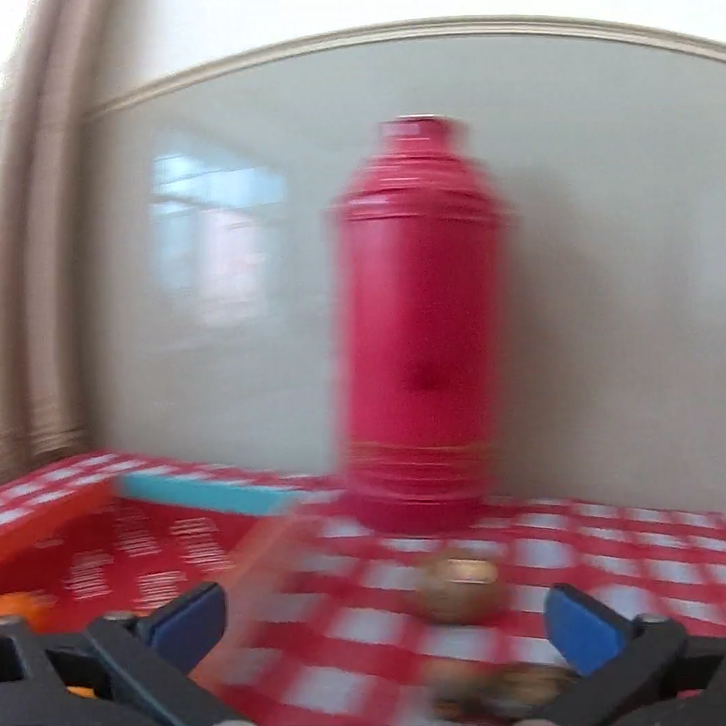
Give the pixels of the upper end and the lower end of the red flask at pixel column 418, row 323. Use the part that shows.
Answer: column 418, row 116 and column 414, row 533
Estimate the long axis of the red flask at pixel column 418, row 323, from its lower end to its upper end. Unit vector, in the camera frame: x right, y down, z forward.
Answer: [-0.01, -1.00, -0.09]
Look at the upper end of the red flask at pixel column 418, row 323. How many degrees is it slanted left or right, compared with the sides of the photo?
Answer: right by 1°
